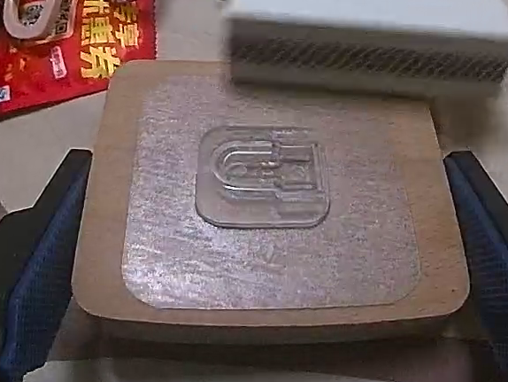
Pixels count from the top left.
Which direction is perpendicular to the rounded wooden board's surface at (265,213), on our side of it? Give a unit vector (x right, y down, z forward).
(-0.01, -0.35, -0.94)

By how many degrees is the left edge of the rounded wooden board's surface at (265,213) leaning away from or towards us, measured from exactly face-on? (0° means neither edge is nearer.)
1 degree towards

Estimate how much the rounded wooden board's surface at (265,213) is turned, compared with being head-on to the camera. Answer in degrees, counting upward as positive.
18

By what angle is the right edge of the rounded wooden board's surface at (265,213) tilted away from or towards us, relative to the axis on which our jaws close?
0 degrees

